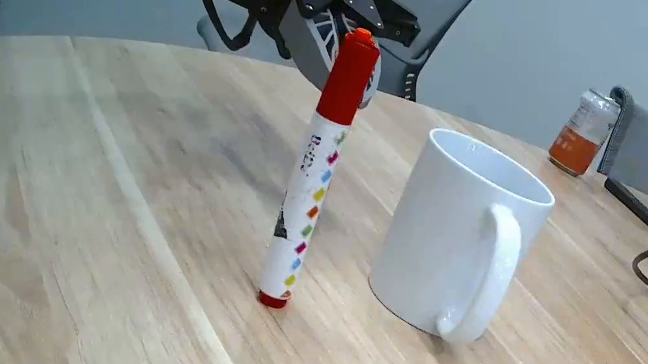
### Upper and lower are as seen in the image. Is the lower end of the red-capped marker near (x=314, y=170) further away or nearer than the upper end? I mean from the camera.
Further away

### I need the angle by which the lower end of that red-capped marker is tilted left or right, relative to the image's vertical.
20° left

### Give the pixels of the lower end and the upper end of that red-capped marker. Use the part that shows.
(x=270, y=307) and (x=370, y=31)

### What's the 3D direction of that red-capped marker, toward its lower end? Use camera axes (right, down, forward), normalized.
x=-0.35, y=0.90, z=0.25

